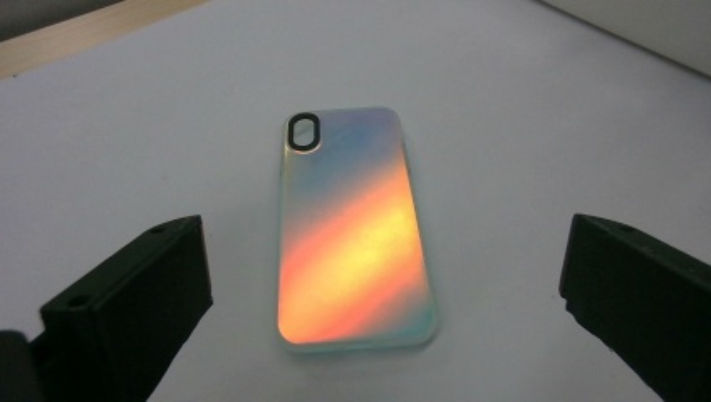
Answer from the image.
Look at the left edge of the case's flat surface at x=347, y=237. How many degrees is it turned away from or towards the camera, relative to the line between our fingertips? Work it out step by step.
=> Normal (right, down, forward): (0.03, -0.56, -0.83)
Line between the fingertips: (1.00, 0.00, 0.00)
Result: Towards by 1°.
